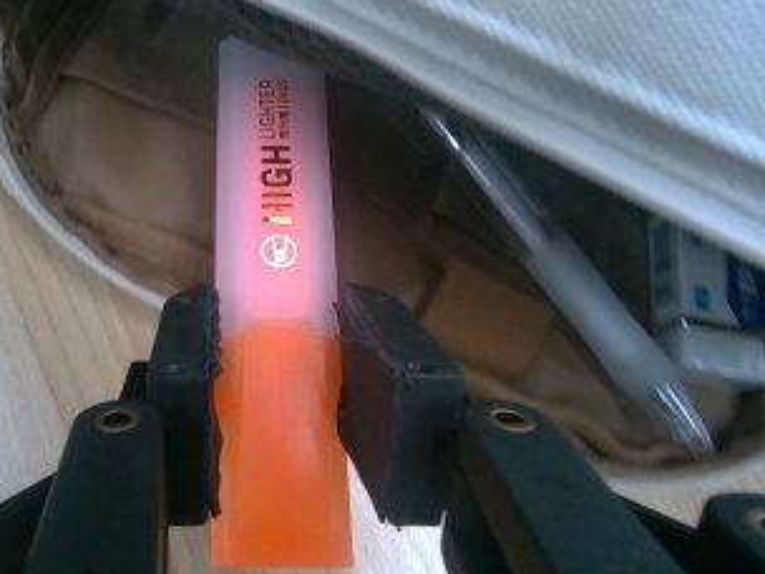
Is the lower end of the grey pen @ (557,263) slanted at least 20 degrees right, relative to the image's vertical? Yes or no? yes
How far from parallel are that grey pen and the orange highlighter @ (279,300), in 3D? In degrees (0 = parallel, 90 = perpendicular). 32 degrees
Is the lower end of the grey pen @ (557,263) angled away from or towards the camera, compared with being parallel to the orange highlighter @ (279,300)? away
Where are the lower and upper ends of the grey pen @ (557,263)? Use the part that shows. (707,453) and (432,104)
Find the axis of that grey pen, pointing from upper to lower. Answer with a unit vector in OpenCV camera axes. x=0.56, y=0.83, z=-0.09
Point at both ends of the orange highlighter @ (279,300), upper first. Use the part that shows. (274,35) and (283,567)
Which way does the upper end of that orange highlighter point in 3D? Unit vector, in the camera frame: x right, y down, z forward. x=-0.08, y=-0.93, z=0.35
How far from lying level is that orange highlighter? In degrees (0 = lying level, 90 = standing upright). 1 degree
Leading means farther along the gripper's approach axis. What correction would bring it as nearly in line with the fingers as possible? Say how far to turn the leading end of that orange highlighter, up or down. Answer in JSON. {"turn": "down", "degrees": 52}
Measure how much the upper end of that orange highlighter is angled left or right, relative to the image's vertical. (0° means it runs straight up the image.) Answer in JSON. {"direction": "left", "degrees": 1}
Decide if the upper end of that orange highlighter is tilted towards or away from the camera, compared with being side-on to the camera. away
